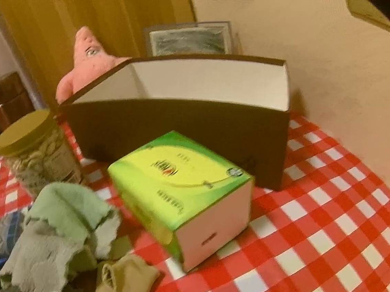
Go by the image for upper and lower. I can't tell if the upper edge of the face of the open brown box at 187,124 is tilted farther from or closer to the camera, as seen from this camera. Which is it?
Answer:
Closer to the camera.
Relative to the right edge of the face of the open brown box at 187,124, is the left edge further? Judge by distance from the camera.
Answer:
Yes.
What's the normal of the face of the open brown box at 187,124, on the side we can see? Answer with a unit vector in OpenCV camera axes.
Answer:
[-0.32, 0.56, -0.76]
